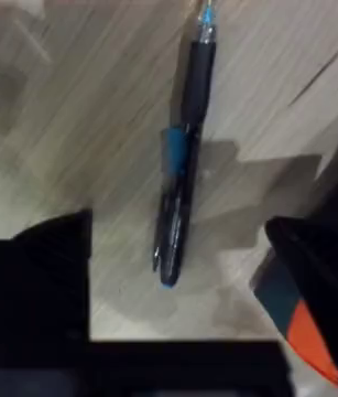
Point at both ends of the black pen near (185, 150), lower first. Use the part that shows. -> (161, 284) and (212, 0)
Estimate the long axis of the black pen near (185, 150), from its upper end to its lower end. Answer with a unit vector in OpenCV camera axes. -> (-0.15, 0.89, 0.44)
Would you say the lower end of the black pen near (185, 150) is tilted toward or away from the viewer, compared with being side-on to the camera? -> Away from the viewer.
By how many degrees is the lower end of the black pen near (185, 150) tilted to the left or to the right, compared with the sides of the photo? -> To the left by 10°.
